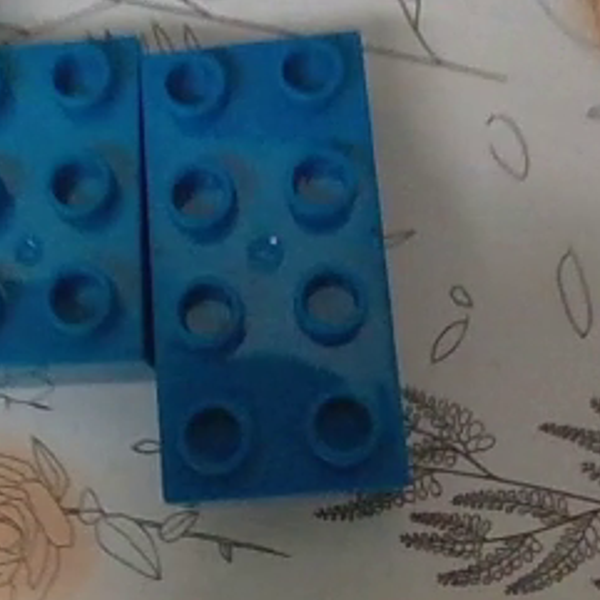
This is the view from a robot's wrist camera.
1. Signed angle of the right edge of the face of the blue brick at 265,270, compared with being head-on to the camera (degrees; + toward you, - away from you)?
4
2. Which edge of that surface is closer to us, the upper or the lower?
the lower edge
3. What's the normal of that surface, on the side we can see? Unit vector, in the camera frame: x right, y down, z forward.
x=-0.03, y=-0.24, z=-0.97
